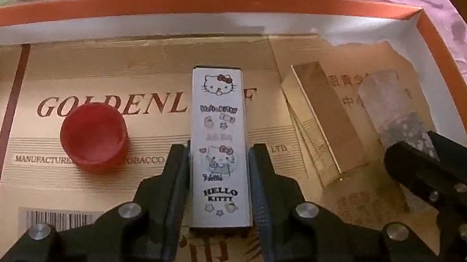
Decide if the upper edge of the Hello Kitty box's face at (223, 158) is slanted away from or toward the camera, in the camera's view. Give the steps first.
Normal (right, down, forward): x=0.17, y=-0.46, z=-0.87
Result: away from the camera
